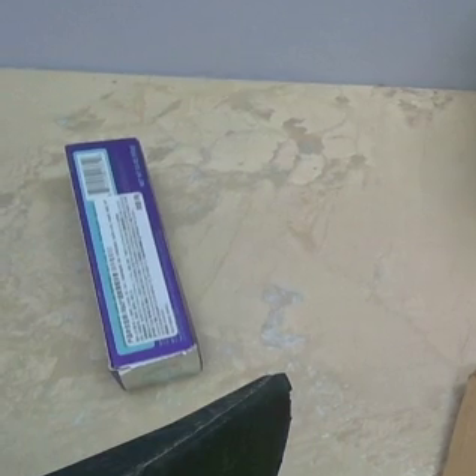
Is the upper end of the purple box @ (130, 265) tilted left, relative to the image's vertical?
yes
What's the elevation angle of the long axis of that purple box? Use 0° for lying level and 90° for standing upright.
1°
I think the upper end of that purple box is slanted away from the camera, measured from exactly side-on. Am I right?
yes
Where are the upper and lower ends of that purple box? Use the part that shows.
(101, 140) and (158, 383)
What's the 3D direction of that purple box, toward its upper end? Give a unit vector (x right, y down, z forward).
x=-0.23, y=-0.80, z=0.55
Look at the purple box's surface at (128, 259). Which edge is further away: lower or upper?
the upper edge
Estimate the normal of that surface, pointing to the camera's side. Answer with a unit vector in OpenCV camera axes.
x=0.00, y=-0.57, z=-0.82
